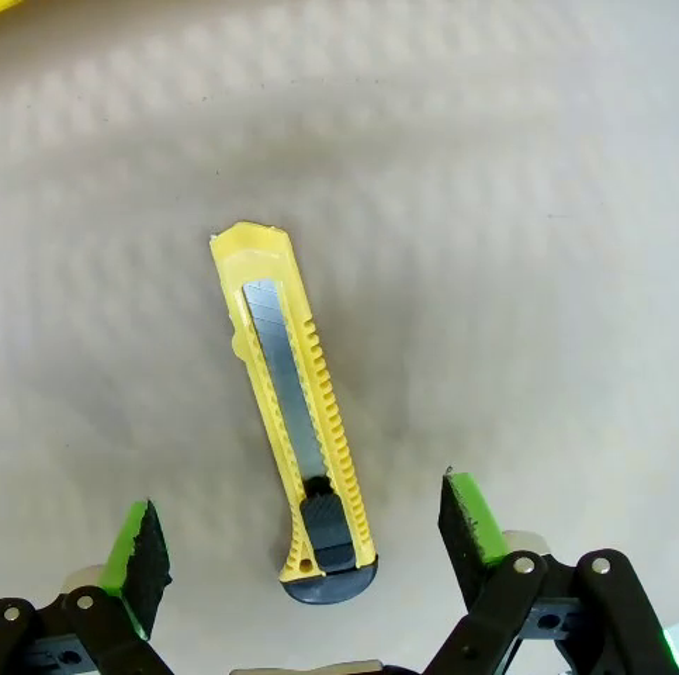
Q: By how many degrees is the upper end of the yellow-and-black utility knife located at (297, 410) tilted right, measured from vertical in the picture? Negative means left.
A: -16
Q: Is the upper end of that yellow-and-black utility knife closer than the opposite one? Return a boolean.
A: True
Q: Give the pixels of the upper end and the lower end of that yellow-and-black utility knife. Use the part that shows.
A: (242, 222) and (350, 598)
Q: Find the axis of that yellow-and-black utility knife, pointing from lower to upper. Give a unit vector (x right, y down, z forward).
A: x=-0.24, y=-0.93, z=-0.29
